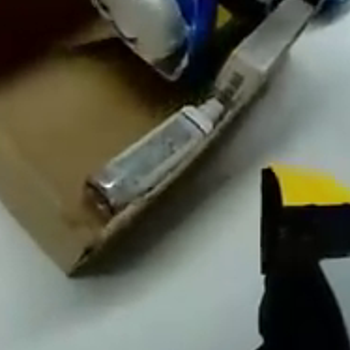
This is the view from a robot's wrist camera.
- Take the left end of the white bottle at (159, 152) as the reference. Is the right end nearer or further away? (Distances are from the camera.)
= further away
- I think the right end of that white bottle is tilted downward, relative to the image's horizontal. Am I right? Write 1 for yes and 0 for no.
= 0
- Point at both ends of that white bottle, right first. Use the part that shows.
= (219, 101) and (97, 200)
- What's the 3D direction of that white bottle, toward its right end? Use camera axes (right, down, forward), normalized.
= x=0.62, y=-0.58, z=0.53
